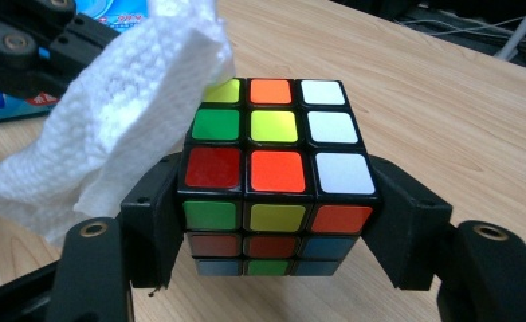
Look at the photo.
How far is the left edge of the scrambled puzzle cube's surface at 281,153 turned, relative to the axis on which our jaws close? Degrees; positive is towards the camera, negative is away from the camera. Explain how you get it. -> Normal (right, down, forward): x=0.07, y=-0.54, z=-0.84
Line between the fingertips: x=1.00, y=0.01, z=0.08
Result: 0
